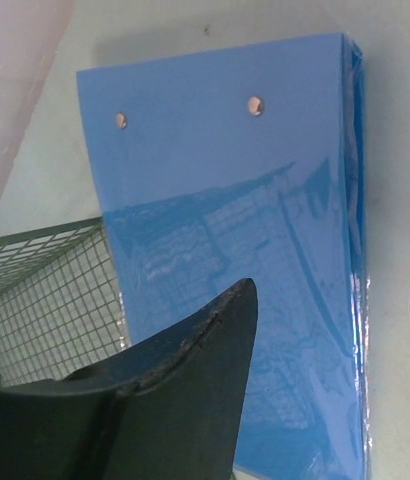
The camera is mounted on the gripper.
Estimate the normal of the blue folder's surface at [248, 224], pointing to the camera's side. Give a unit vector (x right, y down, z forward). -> [-0.69, 0.30, -0.66]
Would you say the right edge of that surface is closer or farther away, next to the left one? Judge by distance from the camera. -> closer
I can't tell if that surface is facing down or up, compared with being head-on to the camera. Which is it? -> down
